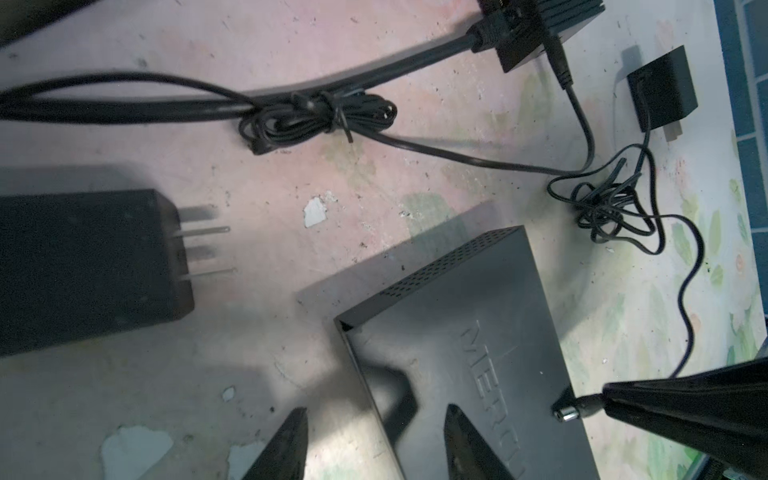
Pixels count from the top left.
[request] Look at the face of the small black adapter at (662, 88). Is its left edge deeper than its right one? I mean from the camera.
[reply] yes
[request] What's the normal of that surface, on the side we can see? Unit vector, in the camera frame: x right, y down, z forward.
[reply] (-0.75, 0.42, -0.51)
